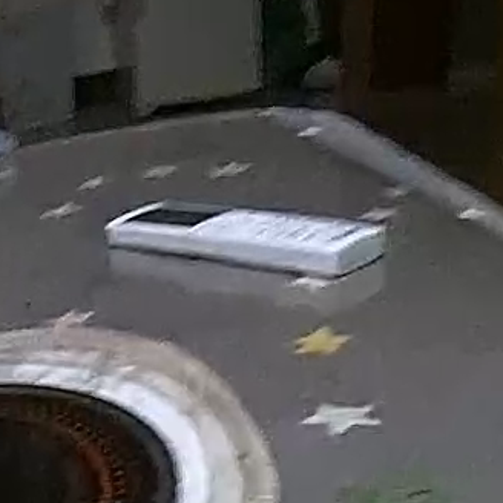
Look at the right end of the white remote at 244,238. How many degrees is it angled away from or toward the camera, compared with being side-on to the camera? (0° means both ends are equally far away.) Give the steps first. Ends: right 382,258; left 106,222
Axis, left to right (right, down, forward): (0.79, 0.13, -0.60)
Result: 38 degrees toward the camera
